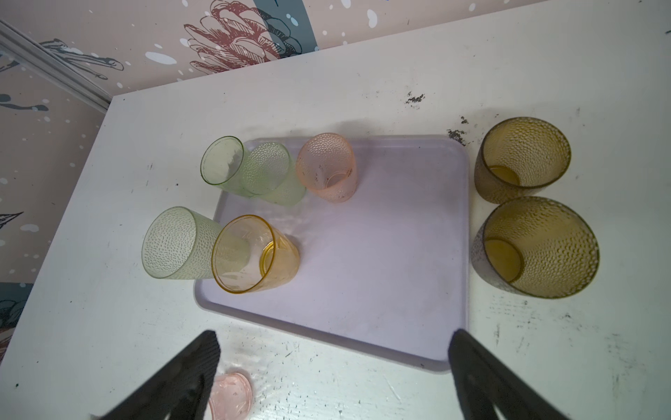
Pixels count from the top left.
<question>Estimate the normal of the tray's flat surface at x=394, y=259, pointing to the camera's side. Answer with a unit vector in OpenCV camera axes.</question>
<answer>[-0.28, -0.30, -0.91]</answer>
